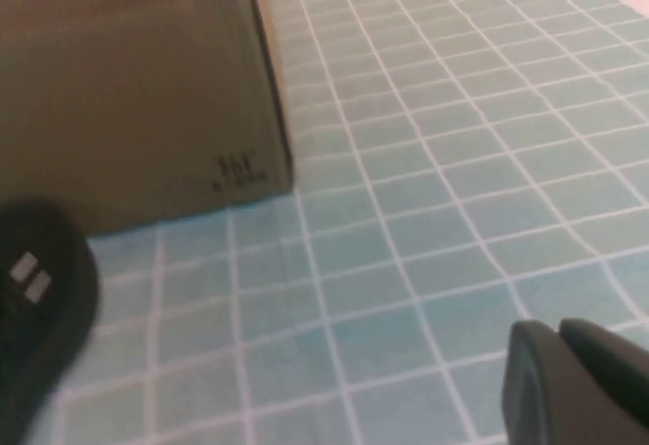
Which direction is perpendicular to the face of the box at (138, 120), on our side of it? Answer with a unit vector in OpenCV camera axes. [0.12, 0.64, -0.76]
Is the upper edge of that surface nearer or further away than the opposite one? Nearer
